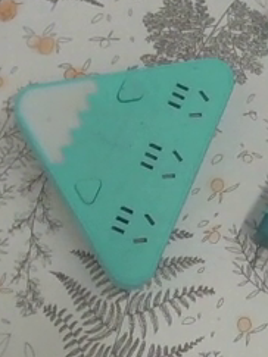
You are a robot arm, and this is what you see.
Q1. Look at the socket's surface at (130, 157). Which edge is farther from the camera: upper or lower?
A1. the upper edge

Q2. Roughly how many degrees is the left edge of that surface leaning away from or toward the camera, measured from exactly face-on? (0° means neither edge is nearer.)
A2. 4 degrees toward the camera

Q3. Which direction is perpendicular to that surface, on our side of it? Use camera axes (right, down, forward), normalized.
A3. x=0.07, y=-0.23, z=-0.97

